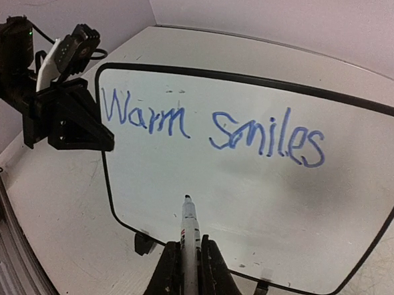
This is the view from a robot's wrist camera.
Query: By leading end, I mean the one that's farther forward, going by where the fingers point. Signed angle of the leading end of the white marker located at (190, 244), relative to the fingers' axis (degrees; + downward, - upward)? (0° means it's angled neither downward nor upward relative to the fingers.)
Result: 16
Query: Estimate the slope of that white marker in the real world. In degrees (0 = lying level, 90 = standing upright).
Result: 39 degrees
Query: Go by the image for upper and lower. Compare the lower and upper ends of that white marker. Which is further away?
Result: the upper end
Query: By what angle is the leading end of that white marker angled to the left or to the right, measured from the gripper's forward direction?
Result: 0 degrees
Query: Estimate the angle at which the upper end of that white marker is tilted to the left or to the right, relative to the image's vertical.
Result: 1 degree to the left
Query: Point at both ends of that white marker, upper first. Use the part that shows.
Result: (189, 195) and (190, 294)
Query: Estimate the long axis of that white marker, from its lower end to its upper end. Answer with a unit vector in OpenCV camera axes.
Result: [-0.04, -0.22, 0.97]
